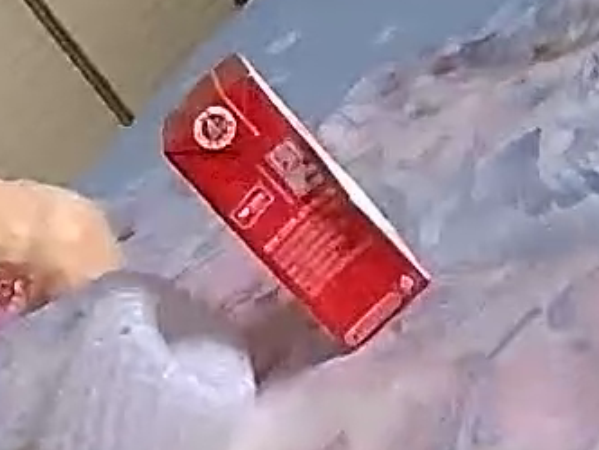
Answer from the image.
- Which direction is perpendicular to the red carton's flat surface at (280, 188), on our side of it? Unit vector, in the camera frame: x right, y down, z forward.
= (0.18, 0.30, -0.94)
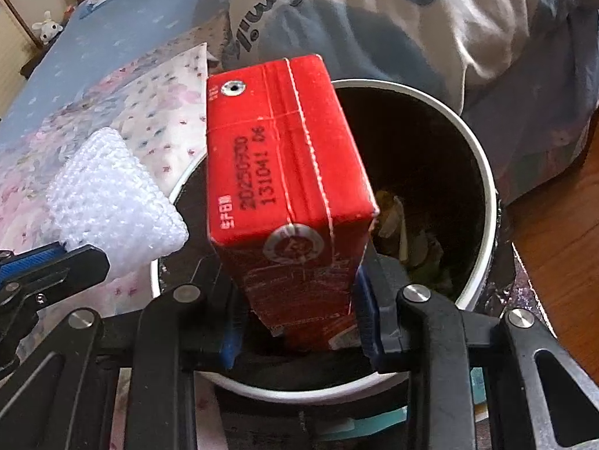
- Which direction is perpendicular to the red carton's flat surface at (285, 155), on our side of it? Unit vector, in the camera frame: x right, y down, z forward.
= (-0.01, -0.45, -0.89)
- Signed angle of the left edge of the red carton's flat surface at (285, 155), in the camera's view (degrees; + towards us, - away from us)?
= -3
